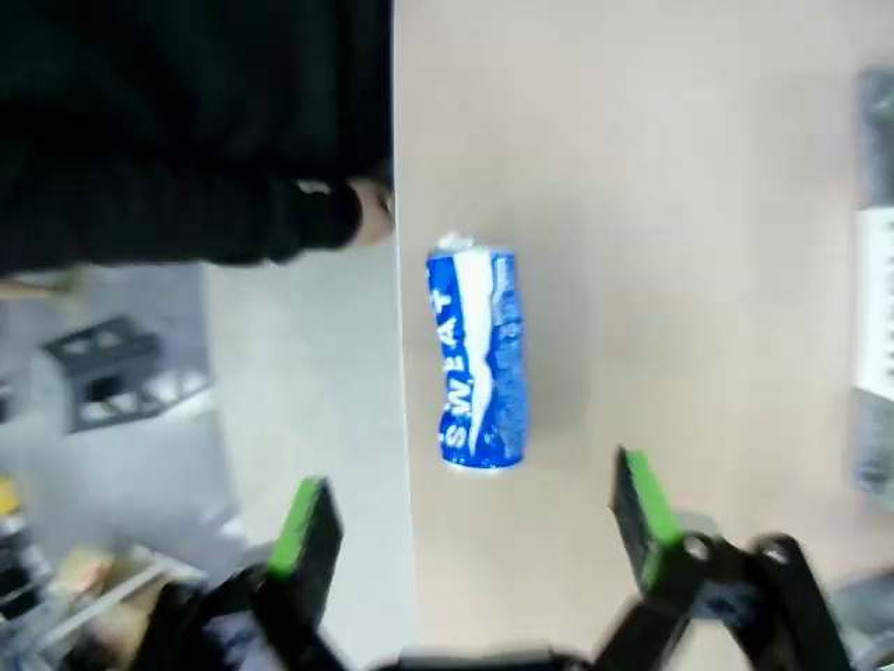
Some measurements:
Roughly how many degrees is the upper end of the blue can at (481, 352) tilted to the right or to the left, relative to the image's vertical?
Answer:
5 deg to the left
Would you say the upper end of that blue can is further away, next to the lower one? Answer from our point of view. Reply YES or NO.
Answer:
NO
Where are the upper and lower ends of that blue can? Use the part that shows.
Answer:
(470, 236) and (491, 469)
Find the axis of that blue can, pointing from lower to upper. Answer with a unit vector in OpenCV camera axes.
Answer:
(-0.10, -0.98, -0.17)
